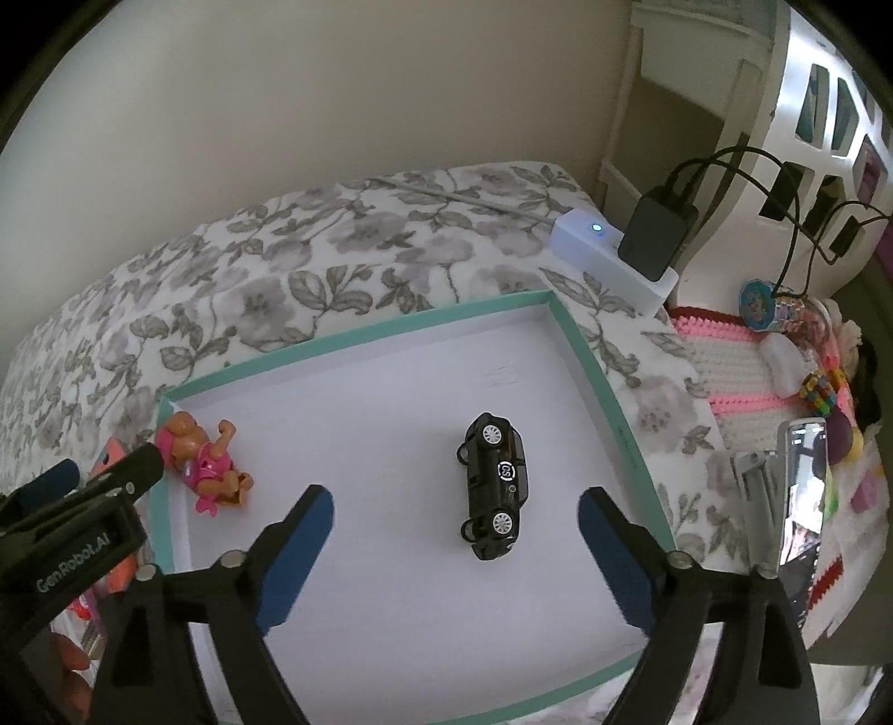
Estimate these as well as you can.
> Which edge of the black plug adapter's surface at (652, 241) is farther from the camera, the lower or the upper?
Lower
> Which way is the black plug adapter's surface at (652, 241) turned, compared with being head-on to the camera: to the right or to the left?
Left
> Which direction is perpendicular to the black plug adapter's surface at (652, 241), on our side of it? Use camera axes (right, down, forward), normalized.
[-0.69, 0.64, -0.33]
